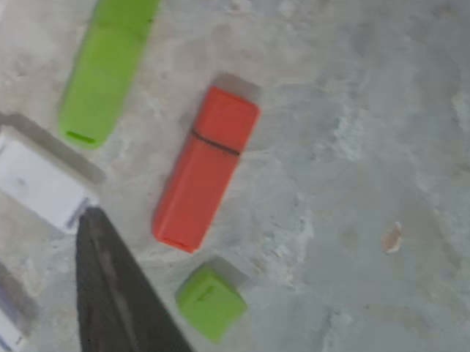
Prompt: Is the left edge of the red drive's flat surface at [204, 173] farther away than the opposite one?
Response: no

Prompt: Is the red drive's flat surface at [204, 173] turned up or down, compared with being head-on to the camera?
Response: down

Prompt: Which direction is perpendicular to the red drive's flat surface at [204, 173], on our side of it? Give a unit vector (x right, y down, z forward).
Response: x=0.39, y=0.48, z=-0.79

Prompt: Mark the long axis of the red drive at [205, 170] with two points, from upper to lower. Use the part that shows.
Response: [237, 94] and [172, 250]

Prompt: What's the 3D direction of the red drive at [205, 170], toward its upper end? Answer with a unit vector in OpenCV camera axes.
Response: x=0.43, y=-0.85, z=-0.30

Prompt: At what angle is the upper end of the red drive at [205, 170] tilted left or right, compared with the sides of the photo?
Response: right by 23 degrees

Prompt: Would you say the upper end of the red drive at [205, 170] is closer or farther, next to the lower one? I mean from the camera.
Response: closer

